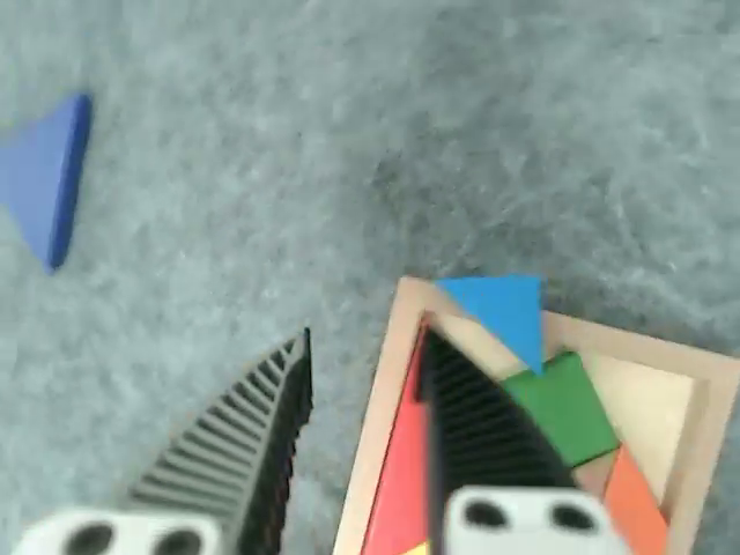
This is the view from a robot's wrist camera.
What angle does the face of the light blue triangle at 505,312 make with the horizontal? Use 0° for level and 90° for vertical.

4°.

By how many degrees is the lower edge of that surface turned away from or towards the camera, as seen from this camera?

Away by 4°.

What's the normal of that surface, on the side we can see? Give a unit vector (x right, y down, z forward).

x=-0.10, y=0.00, z=-1.00

